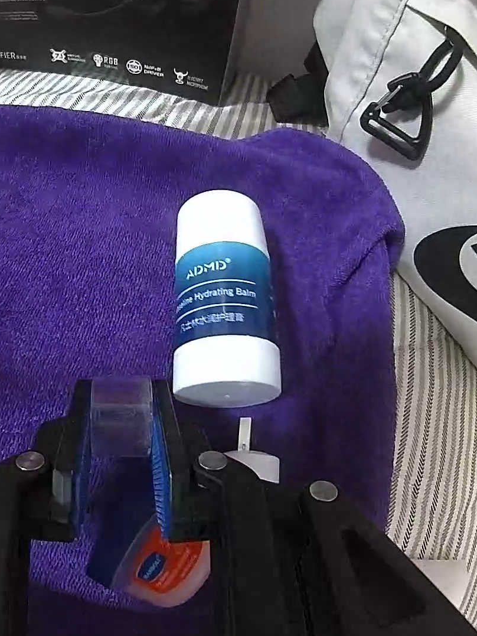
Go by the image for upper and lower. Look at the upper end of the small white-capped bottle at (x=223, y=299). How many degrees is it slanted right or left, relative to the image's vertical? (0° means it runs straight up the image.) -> 3° left
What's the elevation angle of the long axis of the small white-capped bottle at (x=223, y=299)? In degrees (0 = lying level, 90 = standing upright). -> 0°
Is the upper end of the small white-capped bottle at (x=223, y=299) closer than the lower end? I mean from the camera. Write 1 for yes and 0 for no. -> 0
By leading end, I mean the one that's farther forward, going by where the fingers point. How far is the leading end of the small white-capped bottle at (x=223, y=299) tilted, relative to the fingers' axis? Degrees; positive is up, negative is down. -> 47
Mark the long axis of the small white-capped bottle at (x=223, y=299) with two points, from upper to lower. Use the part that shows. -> (x=215, y=190) and (x=225, y=407)
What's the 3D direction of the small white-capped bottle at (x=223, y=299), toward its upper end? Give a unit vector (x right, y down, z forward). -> (-0.05, -0.90, 0.43)
